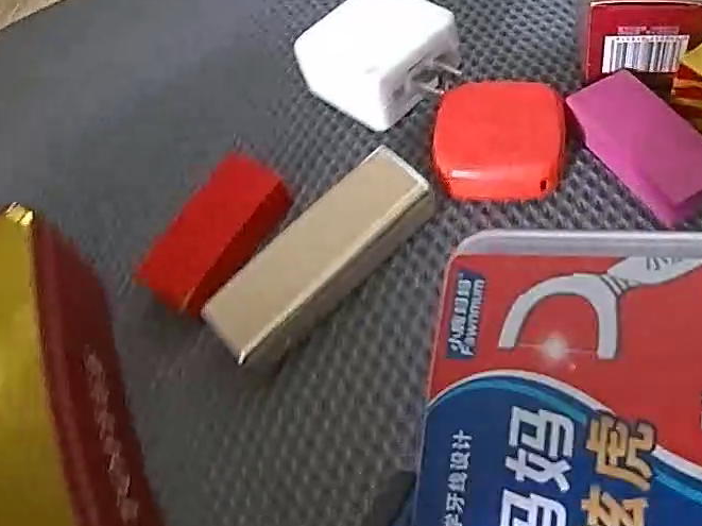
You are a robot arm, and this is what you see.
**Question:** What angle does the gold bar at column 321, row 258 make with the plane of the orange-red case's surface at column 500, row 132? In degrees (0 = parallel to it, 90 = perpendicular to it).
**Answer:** 4°.

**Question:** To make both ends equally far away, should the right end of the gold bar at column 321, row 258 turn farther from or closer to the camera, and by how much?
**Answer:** Turn it closer to the camera by 7°.

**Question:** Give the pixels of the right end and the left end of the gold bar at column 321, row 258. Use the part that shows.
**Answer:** column 419, row 169 and column 227, row 352

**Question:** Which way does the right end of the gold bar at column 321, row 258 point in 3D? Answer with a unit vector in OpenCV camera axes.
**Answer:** (0.73, -0.67, 0.15)

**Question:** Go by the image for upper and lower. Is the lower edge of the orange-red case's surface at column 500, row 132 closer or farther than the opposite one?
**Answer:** Closer.

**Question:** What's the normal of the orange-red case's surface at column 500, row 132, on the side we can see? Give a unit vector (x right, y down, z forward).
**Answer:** (-0.26, -0.39, -0.88)

